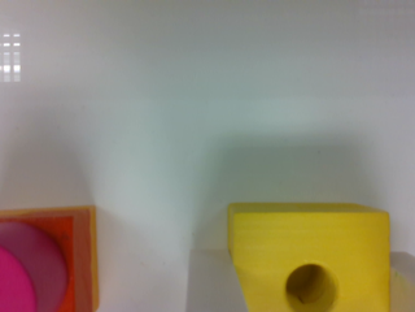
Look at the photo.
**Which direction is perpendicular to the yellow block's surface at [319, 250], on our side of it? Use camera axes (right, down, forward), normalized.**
(0.00, 0.02, -1.00)

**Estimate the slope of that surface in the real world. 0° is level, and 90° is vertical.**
1°

